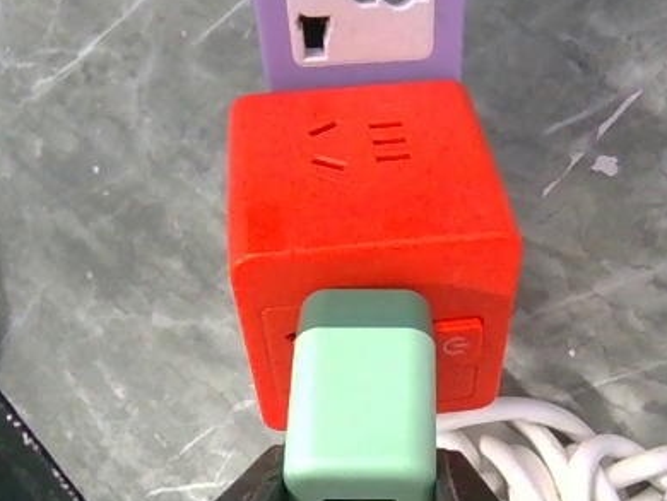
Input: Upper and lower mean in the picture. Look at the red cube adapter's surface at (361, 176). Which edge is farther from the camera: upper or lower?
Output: The upper edge.
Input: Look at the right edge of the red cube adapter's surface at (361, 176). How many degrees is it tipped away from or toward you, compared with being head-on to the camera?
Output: Toward me by 3 degrees.
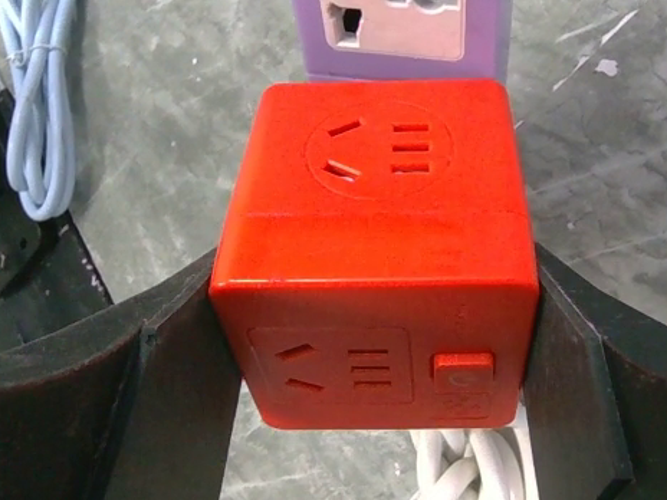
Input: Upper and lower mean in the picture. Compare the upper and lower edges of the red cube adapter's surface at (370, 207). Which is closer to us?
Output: The lower edge.
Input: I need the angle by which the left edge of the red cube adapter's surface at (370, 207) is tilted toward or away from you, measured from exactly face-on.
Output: Away from me by 6 degrees.
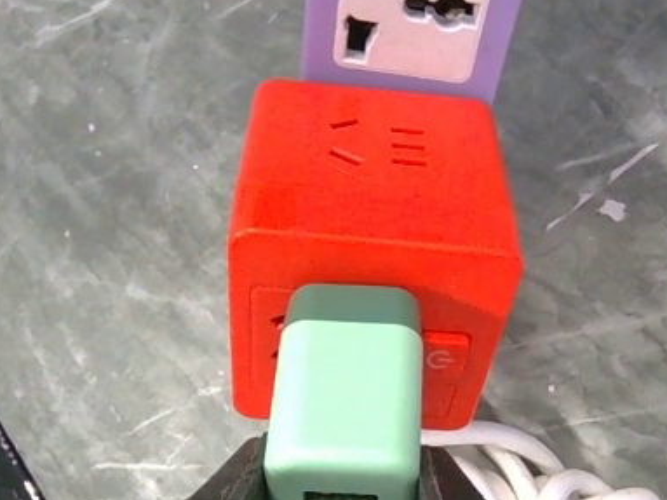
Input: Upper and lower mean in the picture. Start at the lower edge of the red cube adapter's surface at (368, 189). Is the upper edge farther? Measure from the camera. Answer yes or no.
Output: Yes.
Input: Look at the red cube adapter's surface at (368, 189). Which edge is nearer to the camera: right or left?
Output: The left edge.
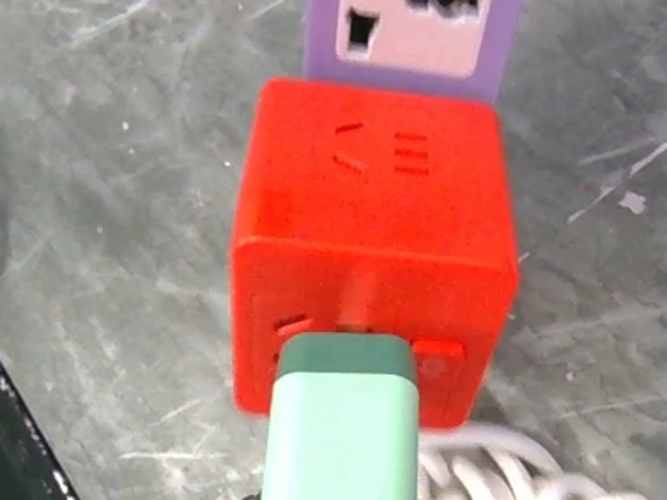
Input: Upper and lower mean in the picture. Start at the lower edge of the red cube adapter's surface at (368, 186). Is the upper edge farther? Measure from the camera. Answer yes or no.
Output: Yes.
